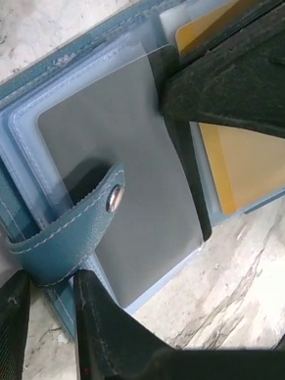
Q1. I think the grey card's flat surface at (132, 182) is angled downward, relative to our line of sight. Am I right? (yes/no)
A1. Yes

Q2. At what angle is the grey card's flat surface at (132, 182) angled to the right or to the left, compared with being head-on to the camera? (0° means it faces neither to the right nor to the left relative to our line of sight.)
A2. Right by 38 degrees

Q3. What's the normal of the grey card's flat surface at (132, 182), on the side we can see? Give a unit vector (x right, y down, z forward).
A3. x=0.62, y=0.22, z=-0.75

